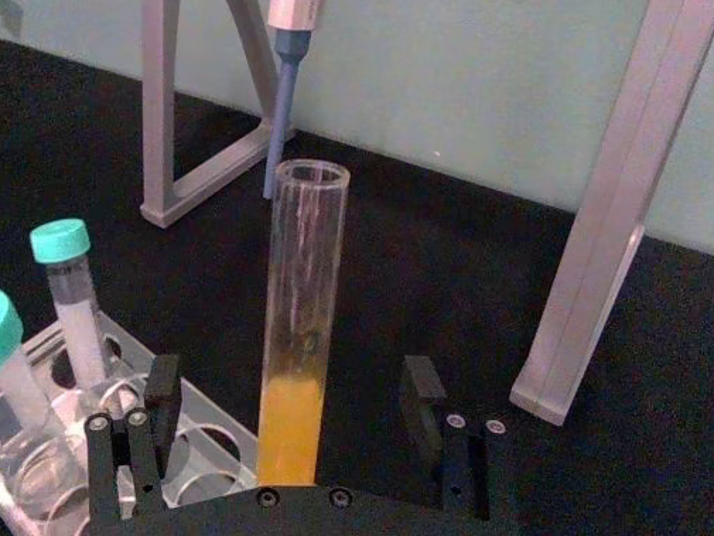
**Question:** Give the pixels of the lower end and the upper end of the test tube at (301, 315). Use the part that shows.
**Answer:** (286, 487) and (314, 160)

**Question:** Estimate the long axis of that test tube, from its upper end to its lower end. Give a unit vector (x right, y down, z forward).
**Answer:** [-0.11, 0.87, 0.48]

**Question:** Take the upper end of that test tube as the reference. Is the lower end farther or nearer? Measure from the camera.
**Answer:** Farther

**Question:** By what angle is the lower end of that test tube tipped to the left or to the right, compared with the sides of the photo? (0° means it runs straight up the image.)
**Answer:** To the left by 5 deg

